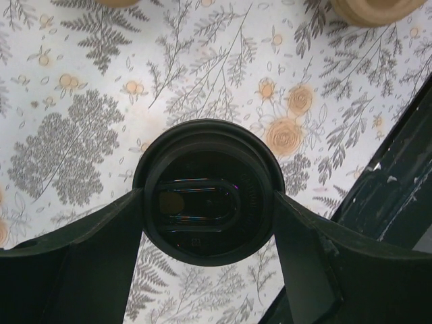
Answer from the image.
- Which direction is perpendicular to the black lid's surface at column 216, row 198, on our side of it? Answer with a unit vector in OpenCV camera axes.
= x=-0.05, y=0.11, z=-0.99
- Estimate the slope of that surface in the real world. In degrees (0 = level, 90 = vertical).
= 14°
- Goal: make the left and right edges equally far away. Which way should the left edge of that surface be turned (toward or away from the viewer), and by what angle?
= turn it toward the viewer by 3°
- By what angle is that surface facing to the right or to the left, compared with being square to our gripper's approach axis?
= to the left by 5°
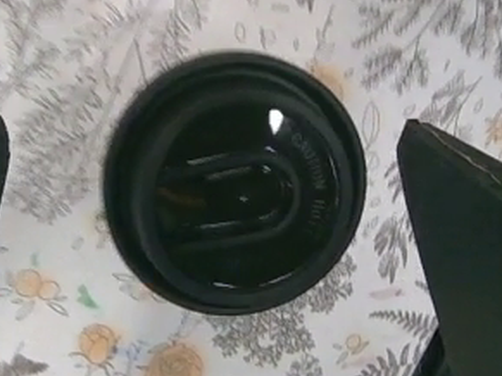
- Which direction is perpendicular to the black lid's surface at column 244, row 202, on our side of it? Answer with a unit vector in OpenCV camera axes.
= x=0.24, y=0.27, z=-0.93
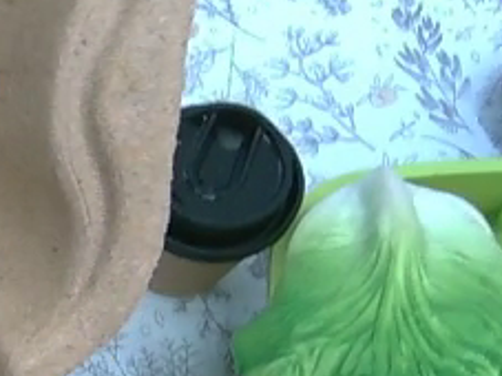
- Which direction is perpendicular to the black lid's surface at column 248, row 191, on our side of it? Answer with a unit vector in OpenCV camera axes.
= x=0.28, y=-0.49, z=-0.83
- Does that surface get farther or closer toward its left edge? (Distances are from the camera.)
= closer
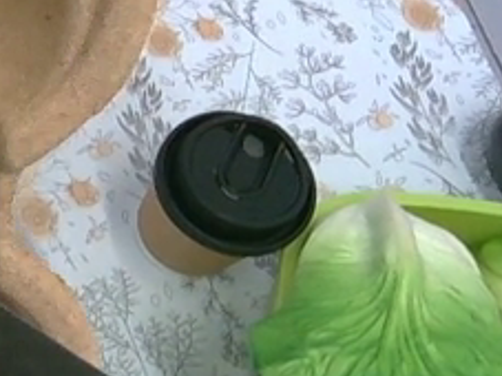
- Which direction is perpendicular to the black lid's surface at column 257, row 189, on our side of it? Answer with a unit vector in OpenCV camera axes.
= x=0.37, y=-0.41, z=-0.83
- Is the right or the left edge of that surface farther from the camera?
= the right edge
